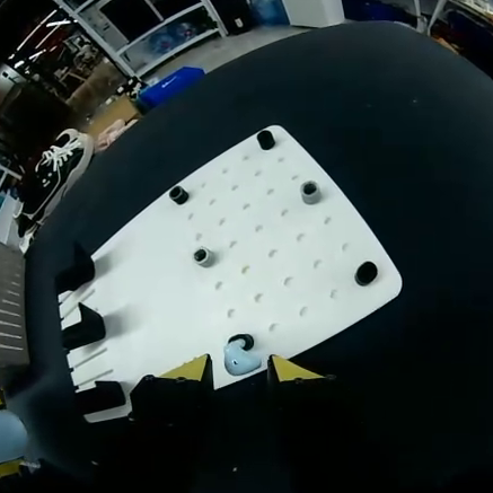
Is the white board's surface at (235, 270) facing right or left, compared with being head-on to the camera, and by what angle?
Left by 22°.
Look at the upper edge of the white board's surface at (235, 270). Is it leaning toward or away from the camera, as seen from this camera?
Away.
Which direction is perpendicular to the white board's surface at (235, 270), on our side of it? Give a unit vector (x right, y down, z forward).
(-0.33, -0.32, -0.89)
